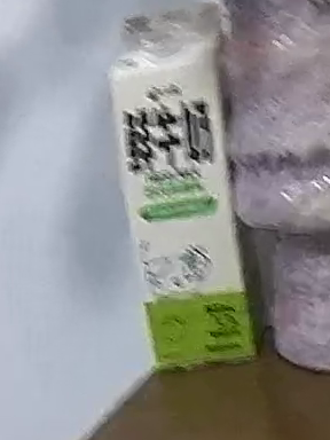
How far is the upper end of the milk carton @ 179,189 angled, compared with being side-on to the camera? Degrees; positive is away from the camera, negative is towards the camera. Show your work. Ends: upper 160,10; lower 211,366
Axis, lower to upper (right, down, forward): (-0.19, -0.97, -0.16)
Result: -8
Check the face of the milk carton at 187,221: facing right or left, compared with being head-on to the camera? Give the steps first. Normal (right, down, forward): (-0.25, 0.22, -0.94)
Result: Left
